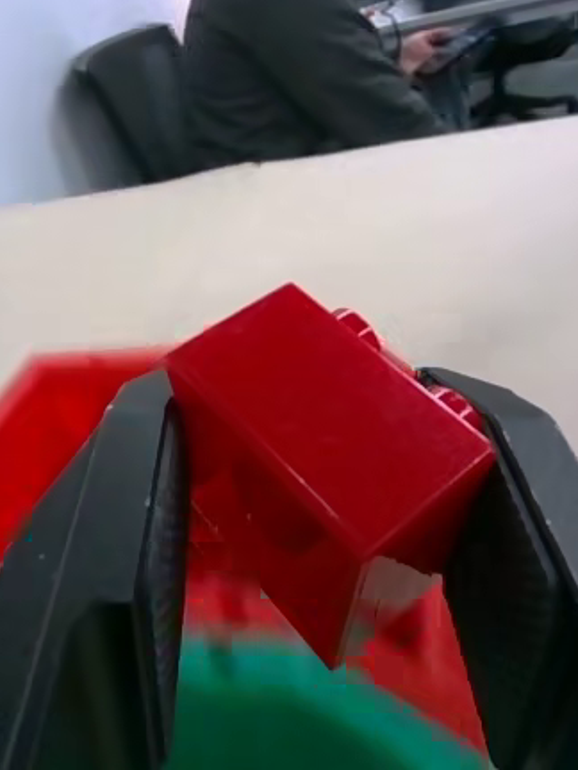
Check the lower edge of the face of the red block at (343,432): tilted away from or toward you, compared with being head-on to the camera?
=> toward me
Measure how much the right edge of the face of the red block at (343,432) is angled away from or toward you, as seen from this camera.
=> 3 deg toward me
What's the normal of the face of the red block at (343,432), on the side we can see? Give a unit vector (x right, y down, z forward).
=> [-0.10, -0.60, -0.79]
